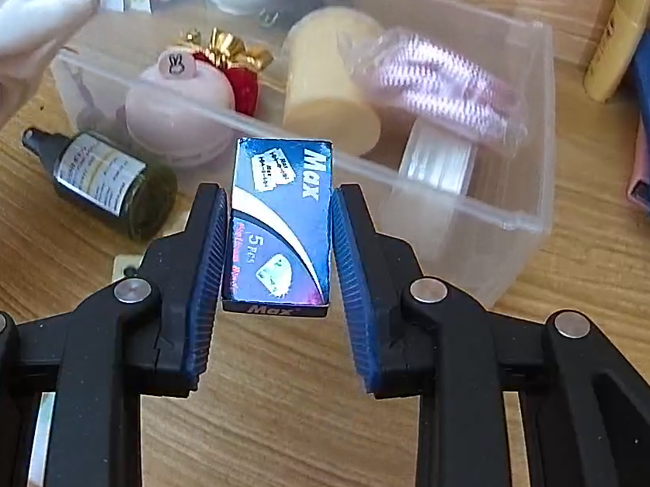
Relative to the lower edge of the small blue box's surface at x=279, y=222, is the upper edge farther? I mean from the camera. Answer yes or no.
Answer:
Yes
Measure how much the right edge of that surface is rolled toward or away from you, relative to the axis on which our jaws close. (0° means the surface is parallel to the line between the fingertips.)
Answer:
0°
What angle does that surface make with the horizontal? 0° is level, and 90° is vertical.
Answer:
14°
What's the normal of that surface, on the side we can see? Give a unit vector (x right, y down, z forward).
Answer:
(0.09, -0.33, -0.94)
